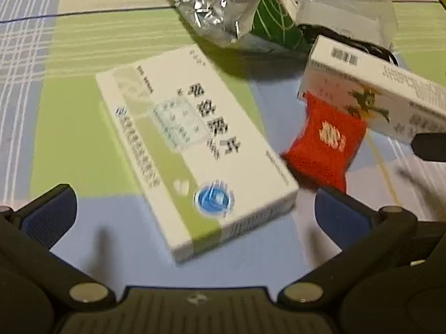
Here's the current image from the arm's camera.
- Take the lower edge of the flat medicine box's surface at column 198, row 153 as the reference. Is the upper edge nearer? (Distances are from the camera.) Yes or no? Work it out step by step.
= Normal (right, down, forward): [0.09, -0.48, -0.87]
Result: no
